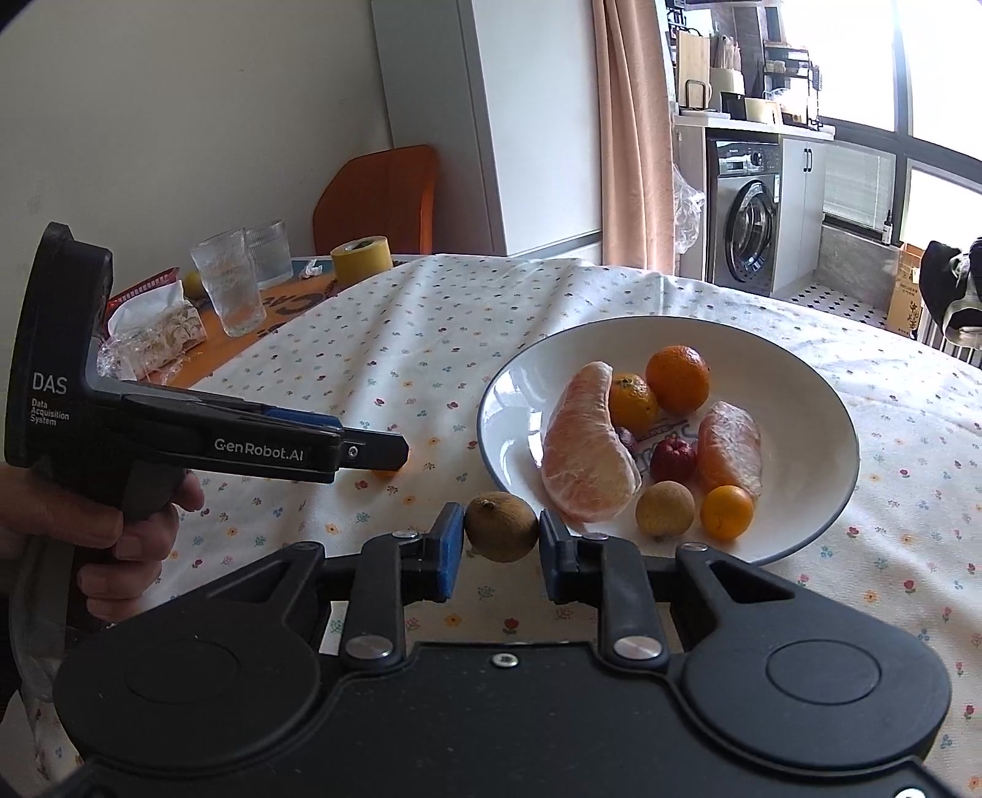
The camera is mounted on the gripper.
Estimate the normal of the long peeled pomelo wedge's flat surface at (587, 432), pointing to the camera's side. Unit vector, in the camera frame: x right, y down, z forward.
[-0.50, -0.60, -0.63]
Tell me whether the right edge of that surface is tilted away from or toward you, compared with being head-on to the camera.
Toward
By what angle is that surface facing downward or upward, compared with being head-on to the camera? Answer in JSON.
{"direction": "up", "degrees": 36}
